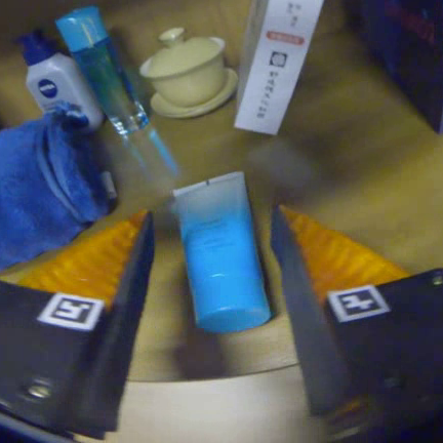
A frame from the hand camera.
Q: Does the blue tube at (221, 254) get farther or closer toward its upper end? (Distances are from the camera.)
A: farther
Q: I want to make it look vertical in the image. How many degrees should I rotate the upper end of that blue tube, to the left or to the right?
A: turn it 6 degrees to the right
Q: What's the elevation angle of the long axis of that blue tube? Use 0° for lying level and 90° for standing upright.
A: 6 degrees
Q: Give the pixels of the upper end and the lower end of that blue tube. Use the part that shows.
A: (213, 174) and (229, 332)
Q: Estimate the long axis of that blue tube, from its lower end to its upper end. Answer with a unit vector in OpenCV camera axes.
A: [-0.07, -0.73, 0.68]
